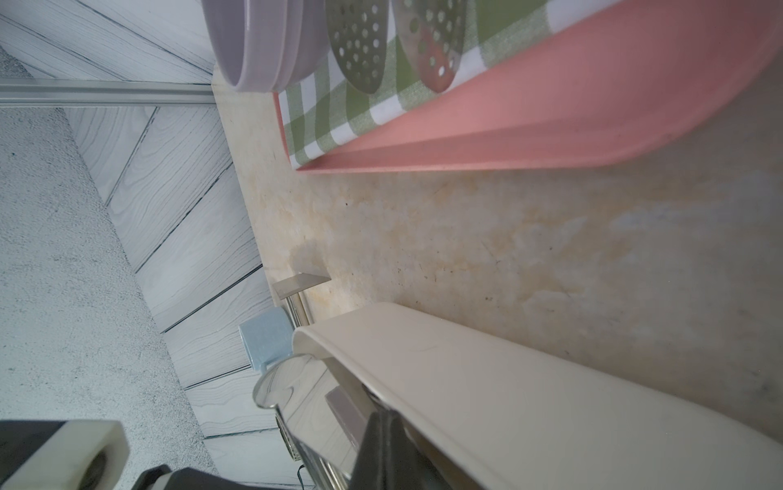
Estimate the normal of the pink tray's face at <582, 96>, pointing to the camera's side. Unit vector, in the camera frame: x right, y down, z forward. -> [-0.79, 0.27, -0.55]
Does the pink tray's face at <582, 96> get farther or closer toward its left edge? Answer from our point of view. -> farther
